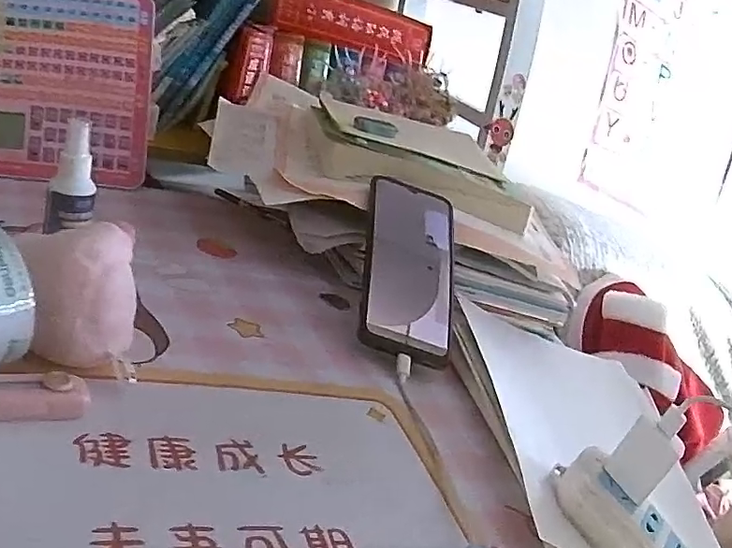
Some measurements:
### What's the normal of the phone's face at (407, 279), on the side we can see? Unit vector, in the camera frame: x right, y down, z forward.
x=0.31, y=-0.53, z=-0.79

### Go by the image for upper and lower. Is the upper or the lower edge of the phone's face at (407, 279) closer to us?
the lower edge

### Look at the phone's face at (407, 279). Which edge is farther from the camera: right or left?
the right edge

